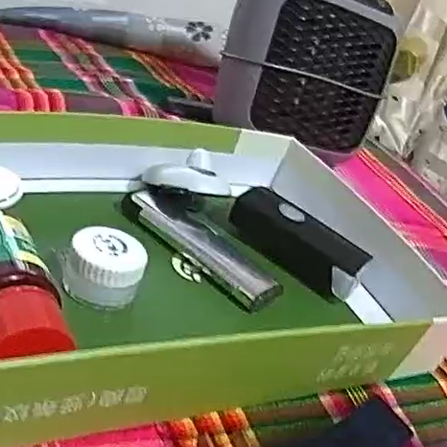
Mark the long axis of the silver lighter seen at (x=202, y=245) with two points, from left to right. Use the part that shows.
(x=133, y=188) and (x=269, y=305)
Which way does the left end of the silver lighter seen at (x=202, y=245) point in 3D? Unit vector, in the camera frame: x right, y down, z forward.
x=-0.68, y=-0.56, z=0.47
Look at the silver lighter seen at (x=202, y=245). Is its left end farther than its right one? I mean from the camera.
Yes.
